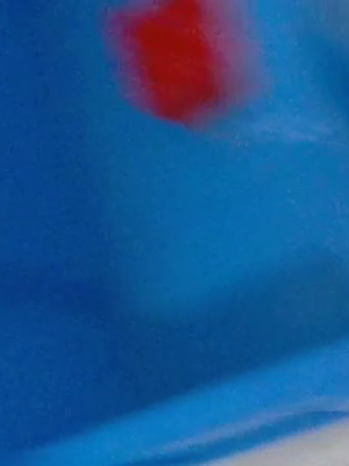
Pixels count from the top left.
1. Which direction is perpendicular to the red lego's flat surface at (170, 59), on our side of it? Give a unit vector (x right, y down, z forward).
x=-0.59, y=-0.11, z=-0.80
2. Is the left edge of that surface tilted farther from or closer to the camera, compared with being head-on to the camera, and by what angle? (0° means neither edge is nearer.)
Farther by 37°.
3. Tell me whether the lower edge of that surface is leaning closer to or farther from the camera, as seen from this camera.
Closer.
